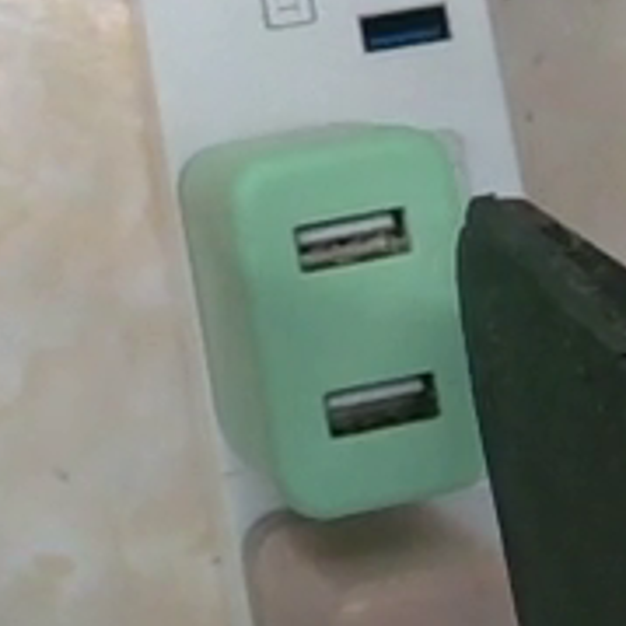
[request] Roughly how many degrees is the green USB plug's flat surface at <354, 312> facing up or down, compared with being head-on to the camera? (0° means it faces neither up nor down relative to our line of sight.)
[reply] down by 6 deg
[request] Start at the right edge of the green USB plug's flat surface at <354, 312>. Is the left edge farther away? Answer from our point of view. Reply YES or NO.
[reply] NO
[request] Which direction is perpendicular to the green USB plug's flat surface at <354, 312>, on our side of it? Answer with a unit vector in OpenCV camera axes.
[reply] x=0.17, y=0.10, z=-0.98
